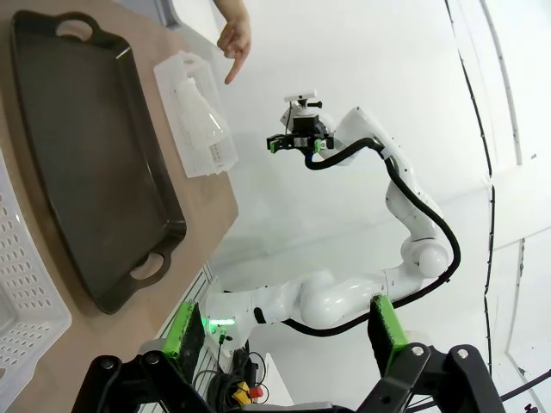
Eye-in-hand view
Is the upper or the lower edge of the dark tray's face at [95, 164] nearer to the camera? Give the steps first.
Normal (right, down, forward): [0.95, -0.25, -0.18]
Result: the lower edge
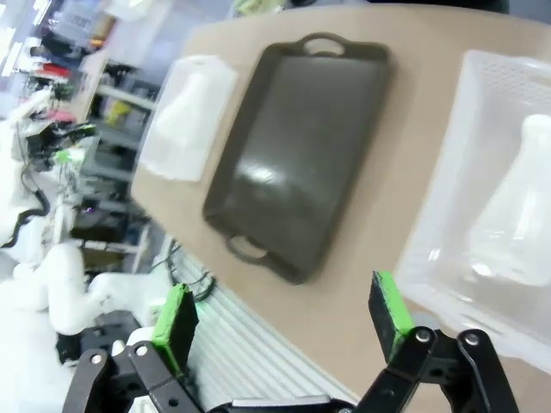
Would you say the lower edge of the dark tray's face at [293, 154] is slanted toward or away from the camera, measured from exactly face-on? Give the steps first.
Normal (right, down, forward): [-0.65, -0.15, -0.75]
Result: toward the camera
